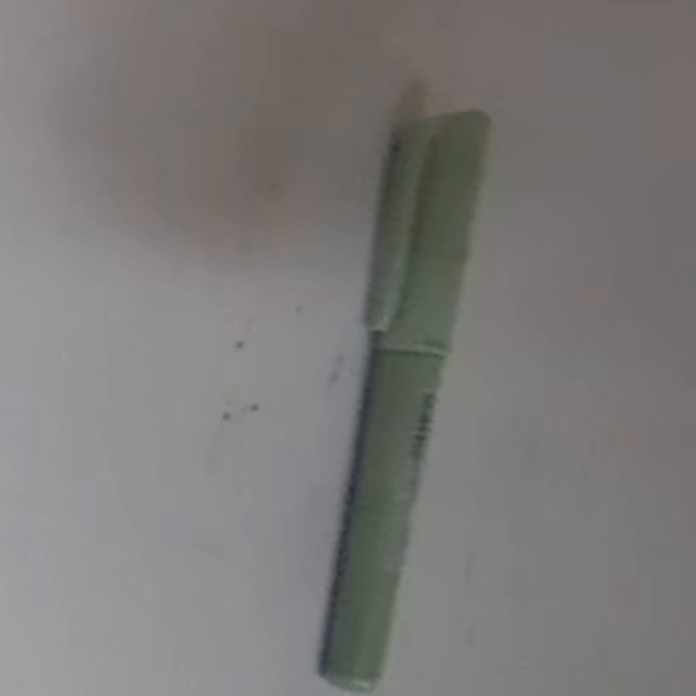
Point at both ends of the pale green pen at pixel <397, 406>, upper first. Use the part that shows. <449, 113> and <347, 689>
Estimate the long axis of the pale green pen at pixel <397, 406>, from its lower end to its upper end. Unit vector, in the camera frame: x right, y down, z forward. (0.12, -0.98, 0.15)
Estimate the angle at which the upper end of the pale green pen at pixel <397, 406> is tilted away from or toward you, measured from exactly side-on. 7° away from me.
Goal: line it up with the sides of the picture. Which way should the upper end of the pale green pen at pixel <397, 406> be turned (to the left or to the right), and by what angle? Turn it 10° to the left.
